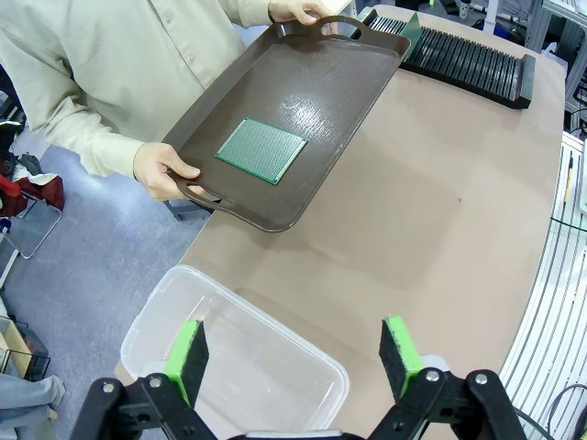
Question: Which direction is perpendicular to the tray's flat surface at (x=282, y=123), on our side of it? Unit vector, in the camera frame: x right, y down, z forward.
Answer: [-0.26, -0.37, -0.89]

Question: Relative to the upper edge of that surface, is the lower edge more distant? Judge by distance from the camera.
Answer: no

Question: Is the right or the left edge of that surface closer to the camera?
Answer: the right edge

